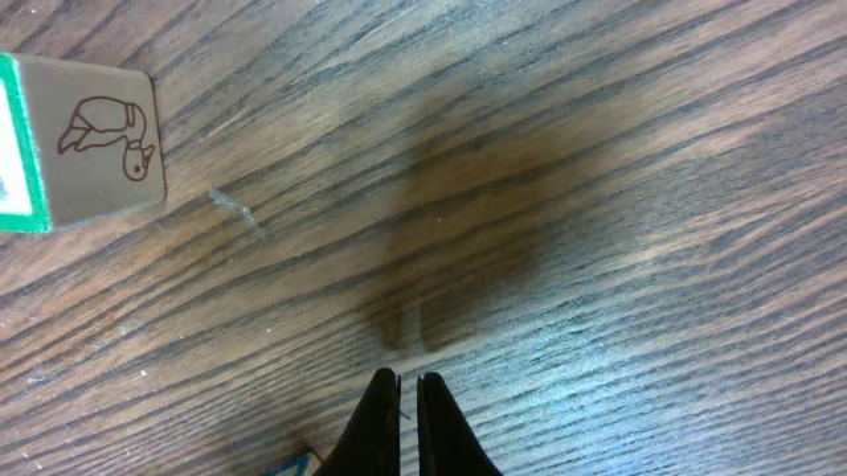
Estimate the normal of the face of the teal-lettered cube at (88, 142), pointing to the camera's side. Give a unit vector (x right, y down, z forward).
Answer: [0.99, 0.06, -0.09]
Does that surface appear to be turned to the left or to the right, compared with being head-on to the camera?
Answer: to the right
